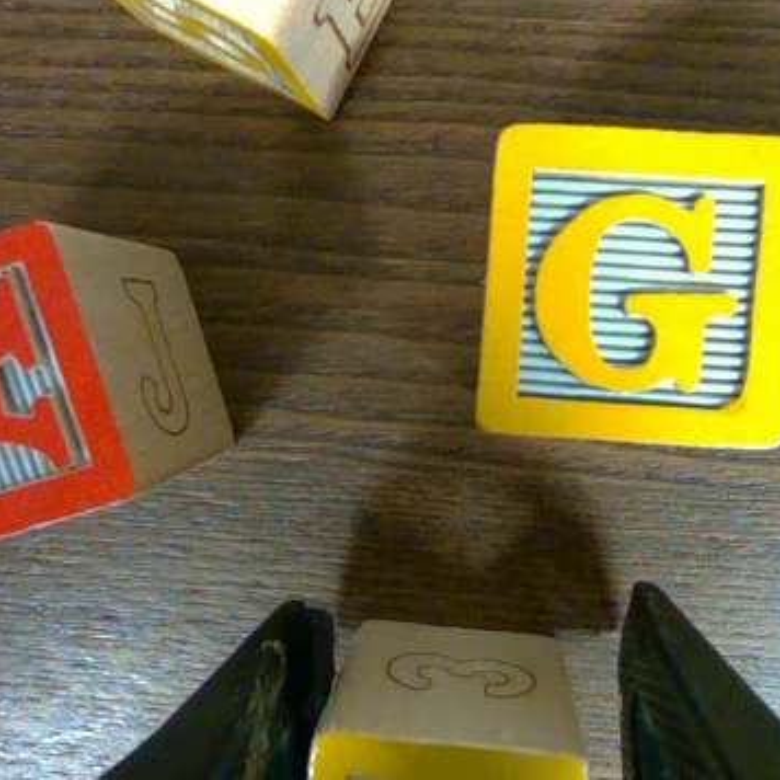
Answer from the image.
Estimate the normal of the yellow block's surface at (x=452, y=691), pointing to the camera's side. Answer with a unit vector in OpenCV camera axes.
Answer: [0.07, -0.99, -0.16]
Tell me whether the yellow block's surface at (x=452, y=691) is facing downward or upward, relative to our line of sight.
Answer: Upward.
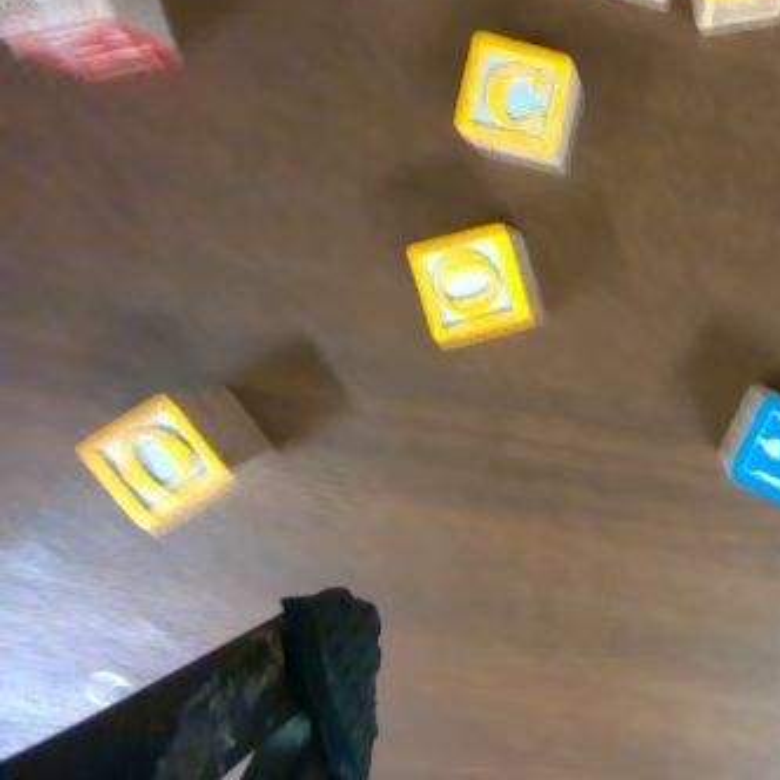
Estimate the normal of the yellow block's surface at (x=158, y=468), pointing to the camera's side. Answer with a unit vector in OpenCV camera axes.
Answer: [-0.30, 0.12, -0.94]
